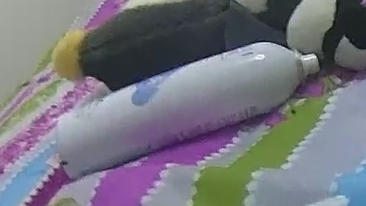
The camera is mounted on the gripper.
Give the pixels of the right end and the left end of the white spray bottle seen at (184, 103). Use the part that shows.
(318, 60) and (56, 157)
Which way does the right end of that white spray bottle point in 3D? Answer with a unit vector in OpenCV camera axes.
(0.95, -0.30, -0.11)
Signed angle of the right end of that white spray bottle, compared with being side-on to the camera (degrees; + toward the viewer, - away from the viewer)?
7
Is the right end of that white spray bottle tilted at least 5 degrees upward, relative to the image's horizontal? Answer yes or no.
Yes
